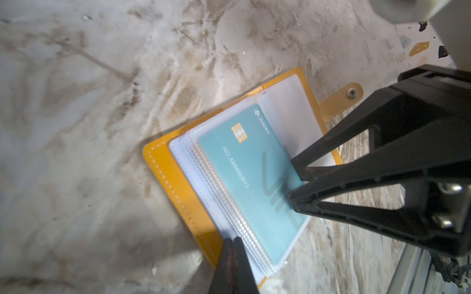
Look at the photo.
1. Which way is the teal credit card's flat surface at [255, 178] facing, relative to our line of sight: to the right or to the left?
Right.
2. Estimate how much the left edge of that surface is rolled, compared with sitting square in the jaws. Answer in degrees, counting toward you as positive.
29
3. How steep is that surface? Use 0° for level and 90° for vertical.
0°.
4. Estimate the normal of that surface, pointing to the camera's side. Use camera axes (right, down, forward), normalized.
[0.51, -0.23, -0.83]
